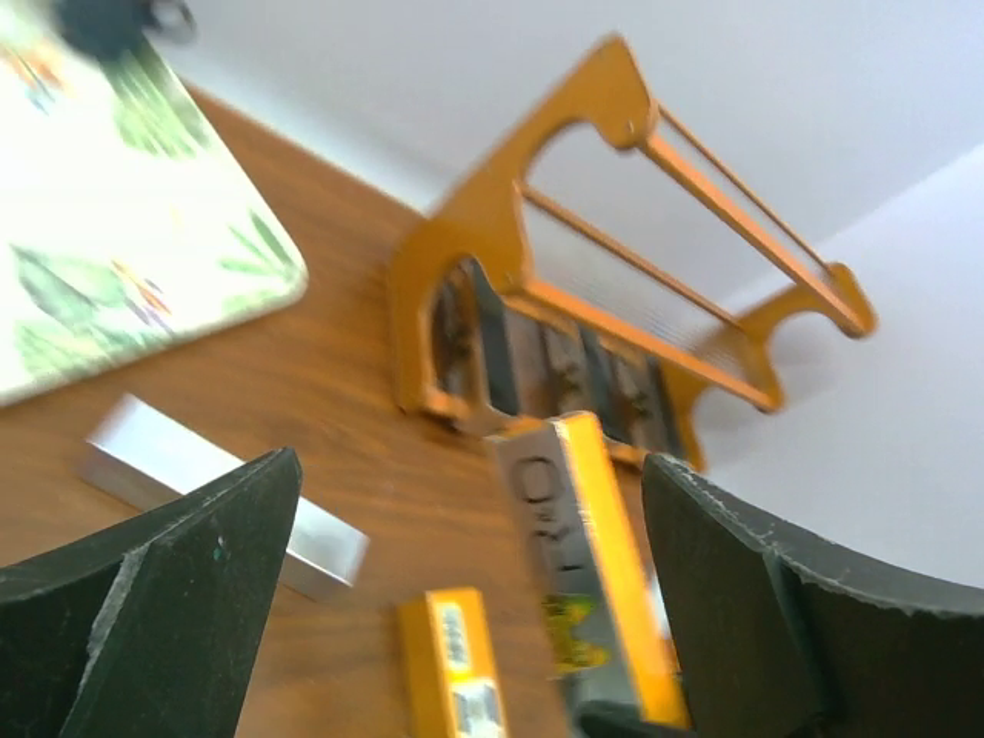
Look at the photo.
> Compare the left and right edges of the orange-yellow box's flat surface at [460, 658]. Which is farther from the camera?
Right.
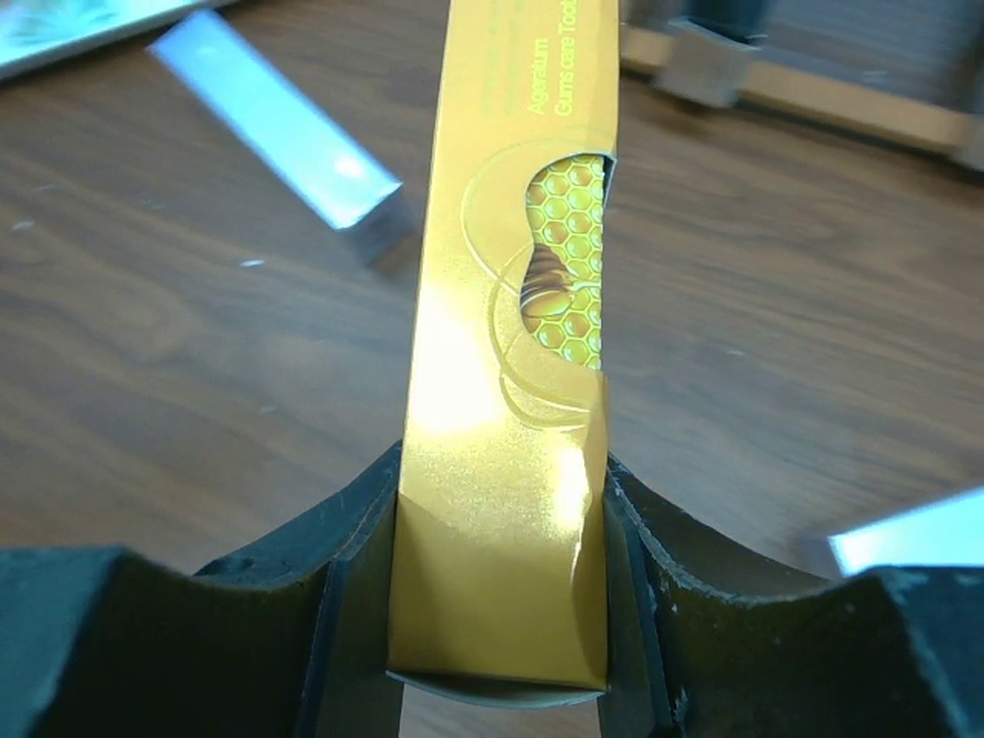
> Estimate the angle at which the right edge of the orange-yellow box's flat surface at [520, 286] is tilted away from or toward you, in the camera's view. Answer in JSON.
{"direction": "away", "degrees": 4}
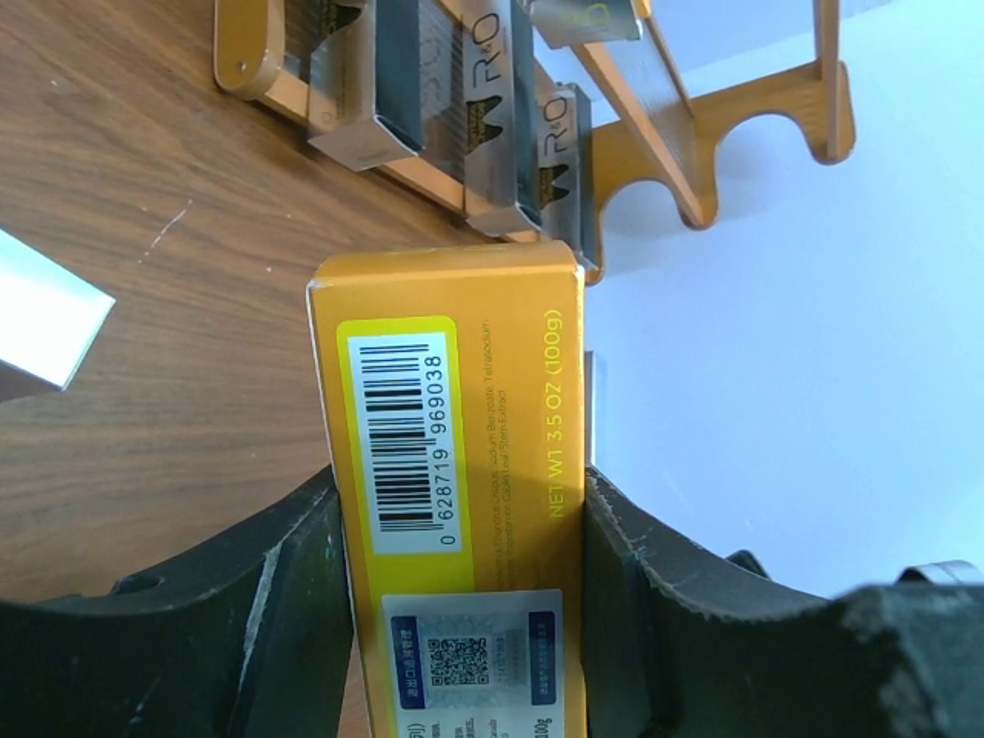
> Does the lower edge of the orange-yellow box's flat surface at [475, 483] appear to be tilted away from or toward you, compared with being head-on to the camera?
Away.
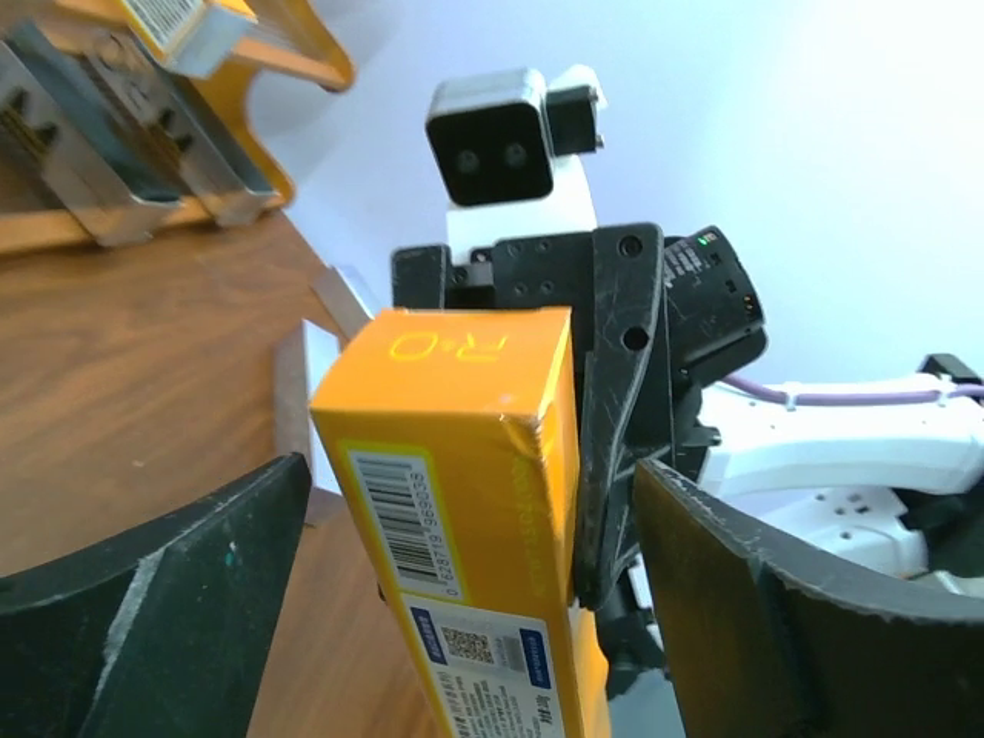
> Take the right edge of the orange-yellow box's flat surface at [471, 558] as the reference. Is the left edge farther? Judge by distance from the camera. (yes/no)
Yes.
